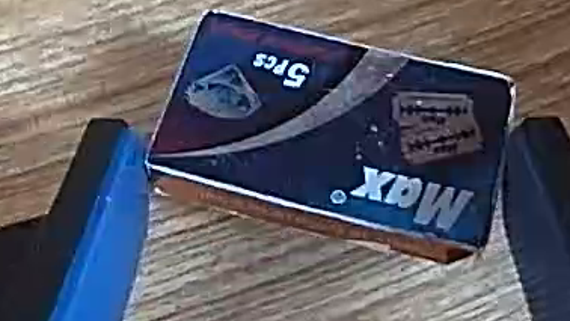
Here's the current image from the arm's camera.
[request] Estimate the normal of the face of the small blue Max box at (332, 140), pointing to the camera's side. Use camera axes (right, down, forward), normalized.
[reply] x=-0.04, y=-0.41, z=-0.91
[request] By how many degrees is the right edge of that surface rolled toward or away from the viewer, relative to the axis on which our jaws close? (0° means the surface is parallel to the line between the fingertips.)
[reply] Toward by 1 deg
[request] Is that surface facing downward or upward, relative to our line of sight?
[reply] Up
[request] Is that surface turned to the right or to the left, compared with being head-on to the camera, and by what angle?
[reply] 0 deg
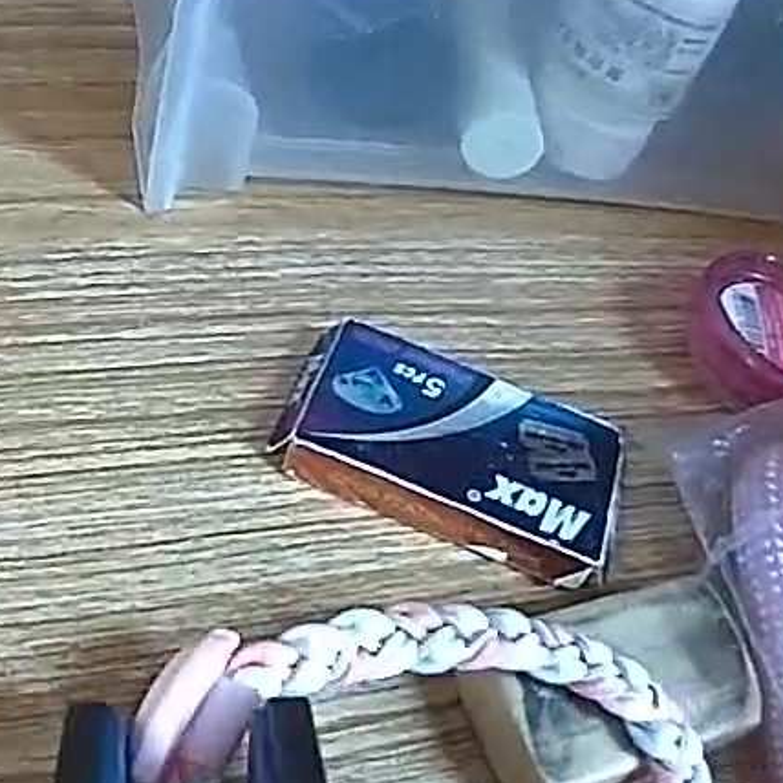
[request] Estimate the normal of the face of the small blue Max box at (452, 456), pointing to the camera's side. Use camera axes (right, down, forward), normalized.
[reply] x=0.27, y=-0.63, z=-0.73
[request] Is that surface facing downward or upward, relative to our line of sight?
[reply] Up
